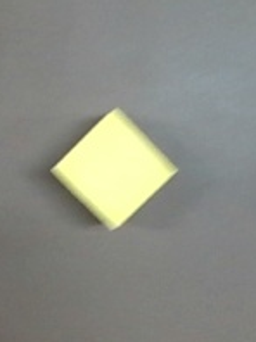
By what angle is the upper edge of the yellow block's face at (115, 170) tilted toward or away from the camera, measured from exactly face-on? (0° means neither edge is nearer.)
1 degree toward the camera.
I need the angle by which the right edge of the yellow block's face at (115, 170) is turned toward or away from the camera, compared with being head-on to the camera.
3 degrees away from the camera.
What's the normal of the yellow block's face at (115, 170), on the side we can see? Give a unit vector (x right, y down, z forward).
x=0.07, y=0.01, z=-1.00
